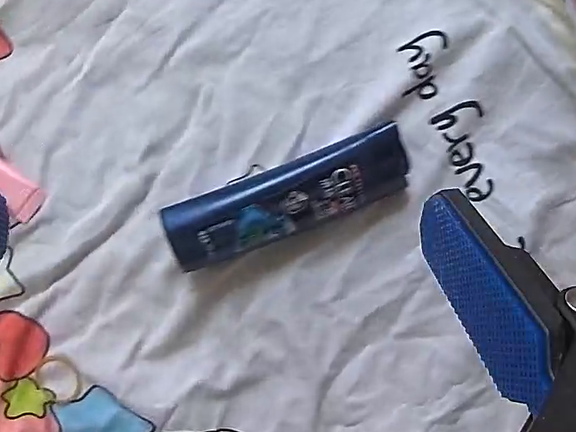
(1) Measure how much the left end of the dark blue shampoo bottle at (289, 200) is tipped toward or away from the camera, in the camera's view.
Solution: Toward by 7°.
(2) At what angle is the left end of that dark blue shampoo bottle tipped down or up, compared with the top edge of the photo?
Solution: Down by 21°.
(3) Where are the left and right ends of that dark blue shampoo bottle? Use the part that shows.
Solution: (169, 243) and (406, 150)
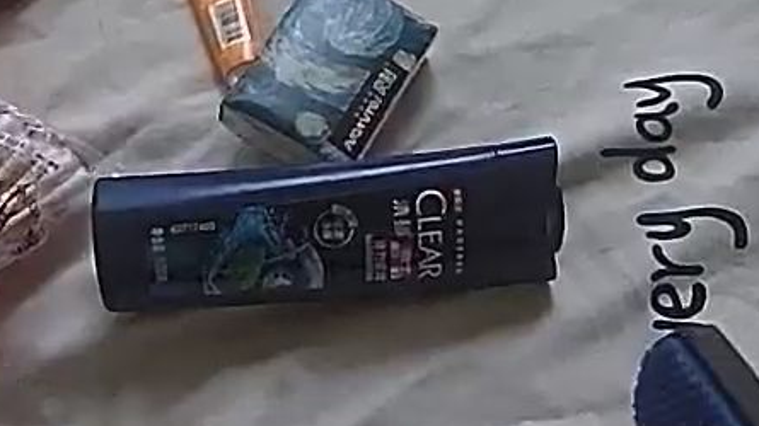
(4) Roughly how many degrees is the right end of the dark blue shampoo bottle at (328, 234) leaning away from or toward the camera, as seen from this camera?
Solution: Away by 1°.
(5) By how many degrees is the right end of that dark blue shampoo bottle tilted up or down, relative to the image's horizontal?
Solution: Up by 4°.
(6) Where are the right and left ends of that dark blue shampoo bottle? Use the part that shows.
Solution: (563, 213) and (93, 247)
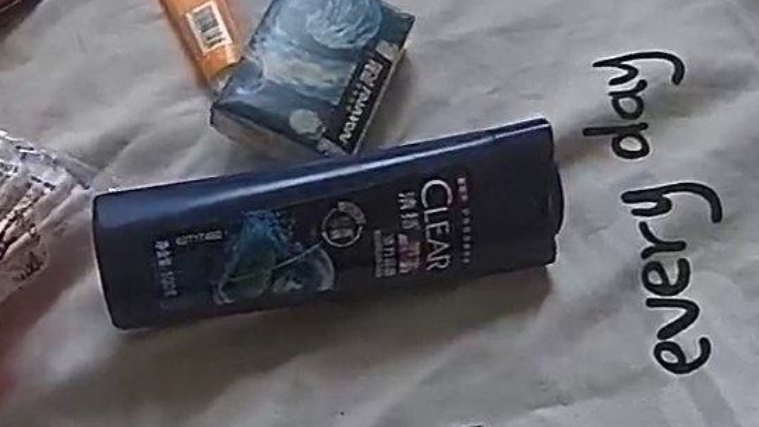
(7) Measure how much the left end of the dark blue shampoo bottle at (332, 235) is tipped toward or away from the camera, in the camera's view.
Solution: Toward by 3°.
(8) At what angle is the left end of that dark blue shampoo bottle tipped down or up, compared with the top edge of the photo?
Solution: Down by 10°.
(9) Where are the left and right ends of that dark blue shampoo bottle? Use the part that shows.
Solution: (98, 275) and (563, 189)
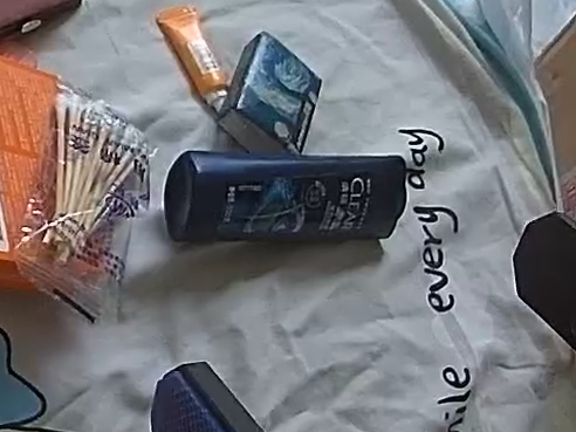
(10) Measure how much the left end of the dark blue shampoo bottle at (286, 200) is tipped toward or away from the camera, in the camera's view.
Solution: Toward by 34°.
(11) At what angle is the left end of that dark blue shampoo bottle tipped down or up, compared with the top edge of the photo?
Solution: Up by 1°.
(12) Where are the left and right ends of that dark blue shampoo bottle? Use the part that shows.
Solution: (162, 197) and (409, 202)
